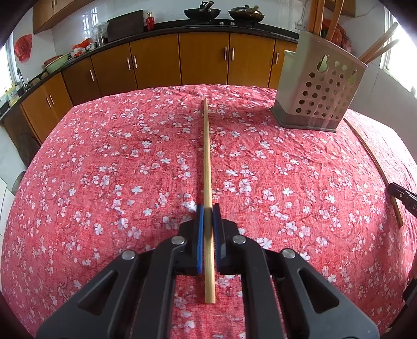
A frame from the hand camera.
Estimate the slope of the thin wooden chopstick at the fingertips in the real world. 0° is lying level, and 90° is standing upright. 0°.
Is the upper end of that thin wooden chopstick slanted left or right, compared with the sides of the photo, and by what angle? Left by 1°.
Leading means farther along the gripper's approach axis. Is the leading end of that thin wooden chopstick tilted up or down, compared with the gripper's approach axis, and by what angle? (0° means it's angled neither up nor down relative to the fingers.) Up by 37°.
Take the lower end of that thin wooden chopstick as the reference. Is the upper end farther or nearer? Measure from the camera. Farther.
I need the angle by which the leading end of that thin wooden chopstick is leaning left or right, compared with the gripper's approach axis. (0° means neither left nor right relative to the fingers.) Left by 1°.
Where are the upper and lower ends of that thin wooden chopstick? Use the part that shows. (205, 98) and (210, 303)
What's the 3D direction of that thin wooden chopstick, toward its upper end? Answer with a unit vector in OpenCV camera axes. [-0.02, -0.78, 0.62]
